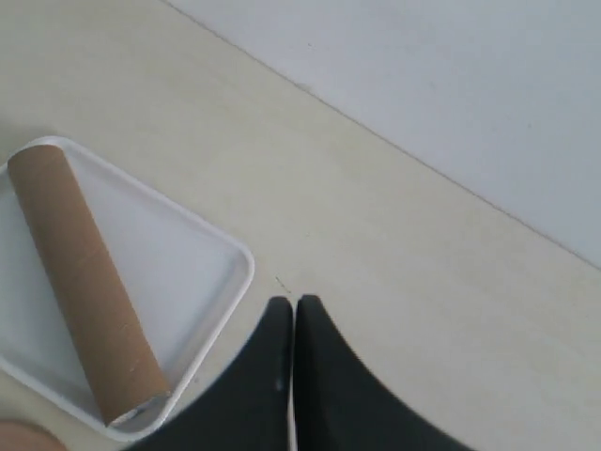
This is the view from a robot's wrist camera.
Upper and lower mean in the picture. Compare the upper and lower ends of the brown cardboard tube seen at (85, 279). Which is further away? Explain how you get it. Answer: Ends: upper (29, 147); lower (139, 410)
Axis, lower to upper (right, down, forward): [-0.50, -0.82, 0.28]
Result: Upper
